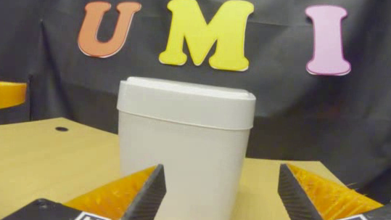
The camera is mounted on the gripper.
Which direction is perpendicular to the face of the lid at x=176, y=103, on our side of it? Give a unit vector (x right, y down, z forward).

[-0.23, 0.10, -0.97]

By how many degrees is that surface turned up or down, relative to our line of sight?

Down by 4 degrees.

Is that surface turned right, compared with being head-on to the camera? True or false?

False.

